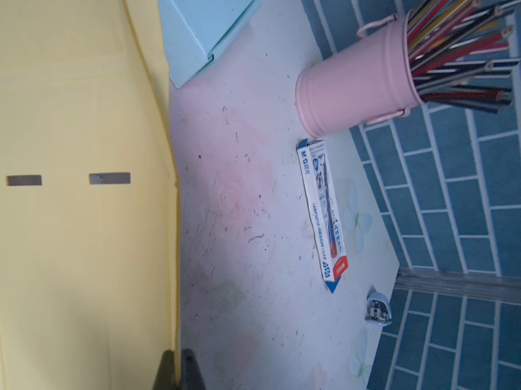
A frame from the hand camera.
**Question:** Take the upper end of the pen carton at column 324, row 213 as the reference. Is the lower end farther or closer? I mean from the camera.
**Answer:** Farther.

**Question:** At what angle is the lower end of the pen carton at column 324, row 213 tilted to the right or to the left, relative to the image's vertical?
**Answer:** 11° right.

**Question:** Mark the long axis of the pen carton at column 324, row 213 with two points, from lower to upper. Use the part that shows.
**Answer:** column 339, row 292 and column 308, row 138

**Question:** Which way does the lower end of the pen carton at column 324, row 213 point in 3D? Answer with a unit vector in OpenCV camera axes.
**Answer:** [0.24, 0.96, 0.14]

